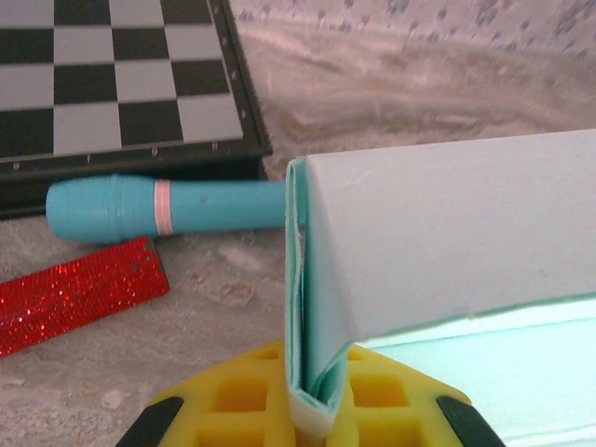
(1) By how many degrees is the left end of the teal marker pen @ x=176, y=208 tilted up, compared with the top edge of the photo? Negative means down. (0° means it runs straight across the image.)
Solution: -1
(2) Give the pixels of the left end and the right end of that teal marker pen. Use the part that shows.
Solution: x=45, y=211 and x=285, y=206
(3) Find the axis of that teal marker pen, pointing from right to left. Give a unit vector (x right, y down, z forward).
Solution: [-0.94, 0.04, -0.33]
